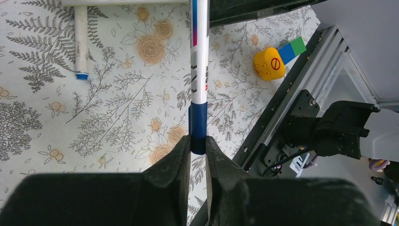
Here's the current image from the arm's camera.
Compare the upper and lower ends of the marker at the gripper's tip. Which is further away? the lower end
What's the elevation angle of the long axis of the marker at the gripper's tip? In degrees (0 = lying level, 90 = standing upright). 24 degrees
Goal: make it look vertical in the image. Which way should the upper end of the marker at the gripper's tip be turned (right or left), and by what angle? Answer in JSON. {"turn": "left", "degrees": 1}
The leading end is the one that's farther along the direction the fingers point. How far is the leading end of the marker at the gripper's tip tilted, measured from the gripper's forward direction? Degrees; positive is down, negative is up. -65
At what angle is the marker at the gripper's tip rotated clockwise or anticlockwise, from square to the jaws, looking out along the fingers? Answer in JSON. {"direction": "clockwise", "degrees": 1}
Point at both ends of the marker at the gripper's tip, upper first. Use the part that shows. <199, 0> and <198, 154>
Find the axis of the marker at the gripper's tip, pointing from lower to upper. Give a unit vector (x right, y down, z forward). [0.01, -0.91, -0.42]
